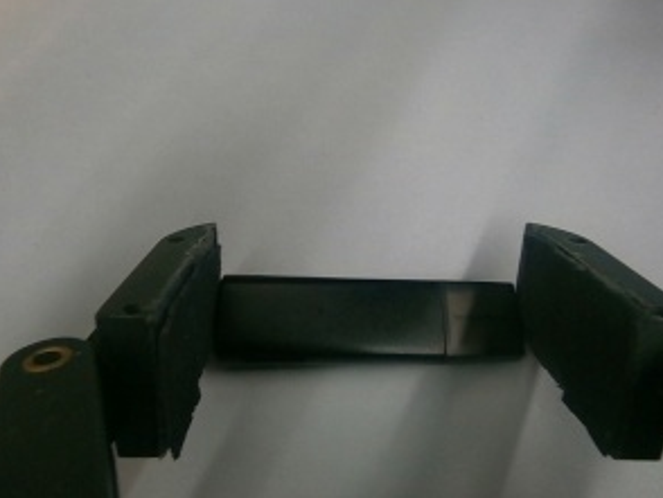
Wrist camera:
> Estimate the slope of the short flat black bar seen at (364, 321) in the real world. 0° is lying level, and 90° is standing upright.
2°
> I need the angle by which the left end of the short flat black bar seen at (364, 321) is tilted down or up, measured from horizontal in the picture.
Up by 2°
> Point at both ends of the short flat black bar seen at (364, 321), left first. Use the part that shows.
(215, 316) and (521, 325)
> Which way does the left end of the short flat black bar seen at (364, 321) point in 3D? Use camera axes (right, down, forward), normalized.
x=-1.00, y=-0.03, z=-0.02
